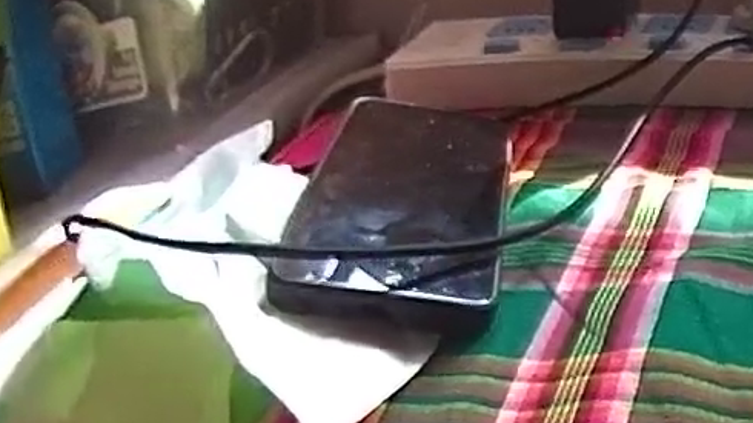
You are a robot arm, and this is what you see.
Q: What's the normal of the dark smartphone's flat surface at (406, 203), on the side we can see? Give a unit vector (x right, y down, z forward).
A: [0.12, -0.89, -0.43]
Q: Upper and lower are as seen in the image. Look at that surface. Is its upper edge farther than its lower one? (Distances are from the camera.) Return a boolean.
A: true
